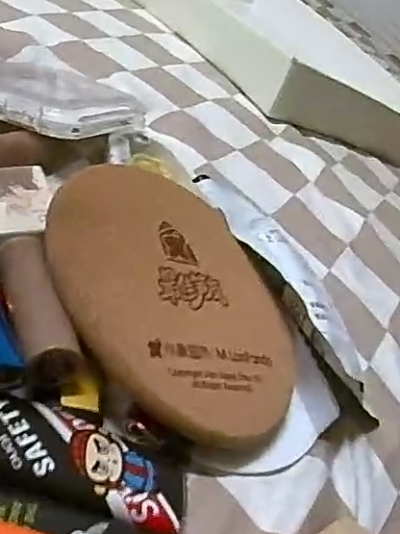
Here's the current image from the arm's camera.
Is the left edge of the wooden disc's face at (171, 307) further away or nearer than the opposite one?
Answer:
Nearer.
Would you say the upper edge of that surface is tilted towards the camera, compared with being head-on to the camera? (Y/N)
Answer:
N
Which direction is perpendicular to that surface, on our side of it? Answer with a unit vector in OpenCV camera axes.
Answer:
[0.62, -0.53, -0.58]
